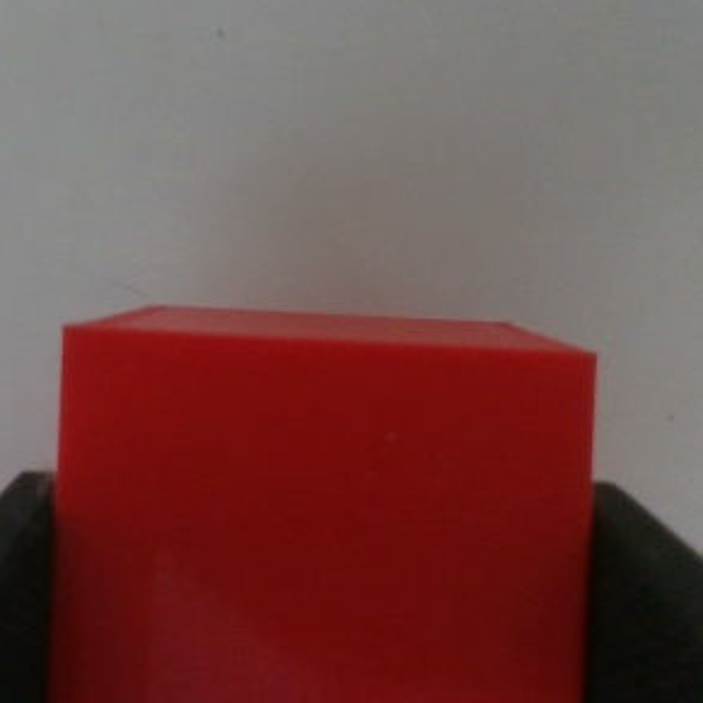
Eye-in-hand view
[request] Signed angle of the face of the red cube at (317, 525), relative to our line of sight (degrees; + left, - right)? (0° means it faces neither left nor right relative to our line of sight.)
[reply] -1
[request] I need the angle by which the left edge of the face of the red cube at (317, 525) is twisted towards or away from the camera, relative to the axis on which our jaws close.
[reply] 3° away from the camera
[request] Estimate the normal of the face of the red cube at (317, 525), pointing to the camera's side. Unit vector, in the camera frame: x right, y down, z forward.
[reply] [0.04, 0.02, -1.00]
